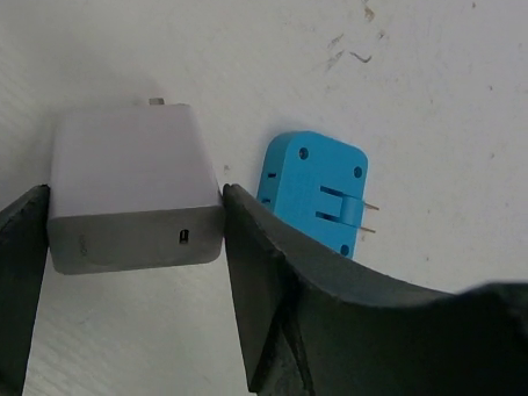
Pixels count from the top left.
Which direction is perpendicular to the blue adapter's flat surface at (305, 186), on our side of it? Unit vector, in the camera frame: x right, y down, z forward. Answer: [0.57, 0.05, -0.82]
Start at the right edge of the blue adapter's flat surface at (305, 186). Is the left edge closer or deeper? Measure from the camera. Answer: Closer.
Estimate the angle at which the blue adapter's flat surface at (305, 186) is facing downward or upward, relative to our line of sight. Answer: 2 degrees downward.
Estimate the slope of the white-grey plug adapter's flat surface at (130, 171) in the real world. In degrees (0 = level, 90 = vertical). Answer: 50 degrees.
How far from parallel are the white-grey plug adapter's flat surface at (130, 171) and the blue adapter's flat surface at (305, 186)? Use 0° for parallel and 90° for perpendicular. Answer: 50 degrees.
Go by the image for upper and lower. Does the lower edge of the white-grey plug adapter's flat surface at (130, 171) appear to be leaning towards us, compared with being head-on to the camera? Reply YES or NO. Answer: YES
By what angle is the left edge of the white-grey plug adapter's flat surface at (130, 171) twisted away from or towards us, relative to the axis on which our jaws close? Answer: 2 degrees away from us.
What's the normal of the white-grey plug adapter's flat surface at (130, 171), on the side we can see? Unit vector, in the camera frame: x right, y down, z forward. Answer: [0.14, -0.67, -0.73]
